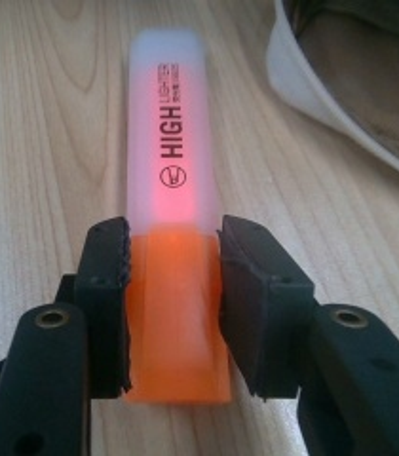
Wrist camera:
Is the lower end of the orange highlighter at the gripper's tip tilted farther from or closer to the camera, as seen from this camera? closer
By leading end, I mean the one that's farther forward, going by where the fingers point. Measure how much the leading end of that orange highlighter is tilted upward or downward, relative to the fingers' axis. 38 degrees up
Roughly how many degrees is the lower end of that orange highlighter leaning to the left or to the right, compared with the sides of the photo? 1 degree right
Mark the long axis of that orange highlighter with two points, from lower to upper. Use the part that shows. (176, 401) and (170, 29)
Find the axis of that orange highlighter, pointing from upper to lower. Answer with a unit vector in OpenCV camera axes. x=0.05, y=0.83, z=-0.55
